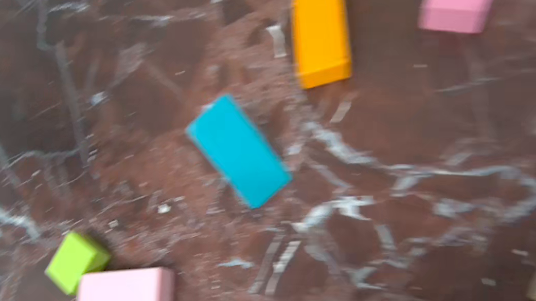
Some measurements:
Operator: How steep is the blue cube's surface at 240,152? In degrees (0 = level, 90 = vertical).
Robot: 43 degrees
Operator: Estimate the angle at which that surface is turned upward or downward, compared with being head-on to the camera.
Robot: downward by 6 degrees
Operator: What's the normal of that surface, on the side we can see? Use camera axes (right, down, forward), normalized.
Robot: x=0.13, y=0.10, z=-0.99
